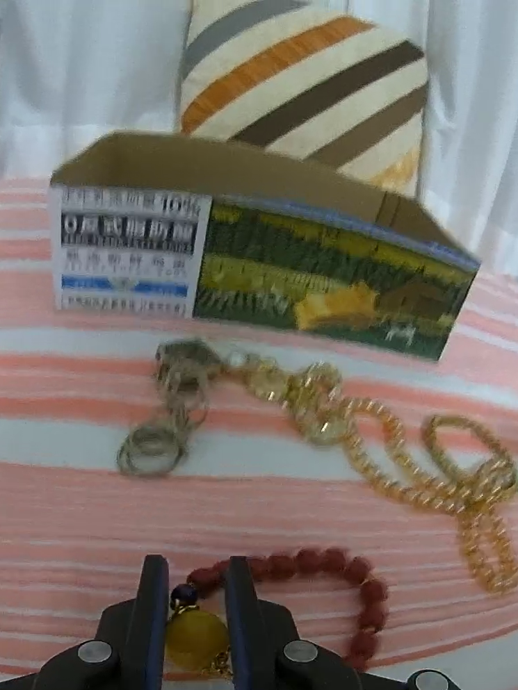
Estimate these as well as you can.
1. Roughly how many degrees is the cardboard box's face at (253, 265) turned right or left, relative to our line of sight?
7 degrees right.
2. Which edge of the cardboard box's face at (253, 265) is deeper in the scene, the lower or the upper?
The lower edge.
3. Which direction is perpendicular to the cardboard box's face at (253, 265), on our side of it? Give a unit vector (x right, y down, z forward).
x=0.12, y=0.55, z=-0.82
